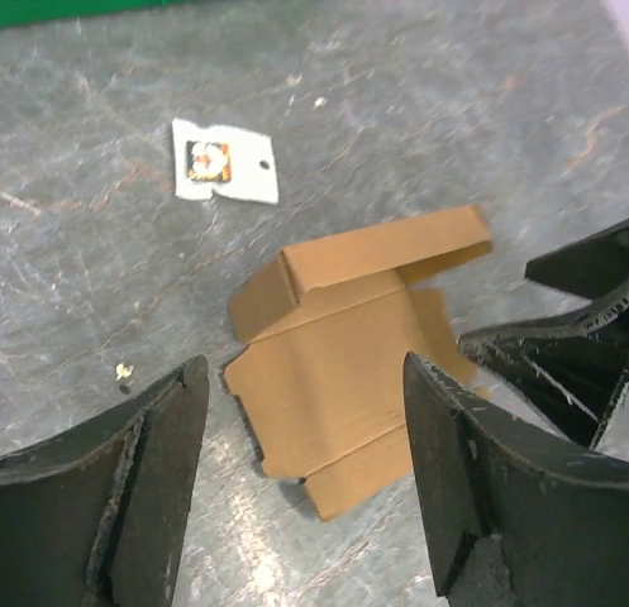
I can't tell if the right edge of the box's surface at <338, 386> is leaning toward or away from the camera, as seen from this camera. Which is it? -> Away
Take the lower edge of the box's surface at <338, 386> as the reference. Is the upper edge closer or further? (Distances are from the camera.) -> Further
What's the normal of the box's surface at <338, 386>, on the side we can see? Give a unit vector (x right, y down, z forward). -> [0.42, -0.31, -0.85]
